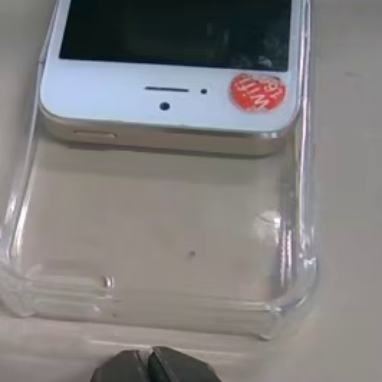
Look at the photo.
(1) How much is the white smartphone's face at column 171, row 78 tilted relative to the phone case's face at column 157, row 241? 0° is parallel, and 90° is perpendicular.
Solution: 5 deg
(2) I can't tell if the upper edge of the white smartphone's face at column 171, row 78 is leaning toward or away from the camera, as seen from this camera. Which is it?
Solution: Away from the camera
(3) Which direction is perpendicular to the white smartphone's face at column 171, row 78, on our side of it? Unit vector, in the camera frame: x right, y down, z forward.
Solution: [0.09, -0.64, -0.76]
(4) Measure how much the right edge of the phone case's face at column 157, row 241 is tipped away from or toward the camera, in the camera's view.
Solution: Away from the camera by 4 deg
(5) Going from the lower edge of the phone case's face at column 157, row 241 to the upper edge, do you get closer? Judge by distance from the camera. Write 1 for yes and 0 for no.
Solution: 0
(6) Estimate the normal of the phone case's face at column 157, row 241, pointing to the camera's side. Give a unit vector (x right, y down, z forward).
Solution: [0.10, -0.57, -0.82]
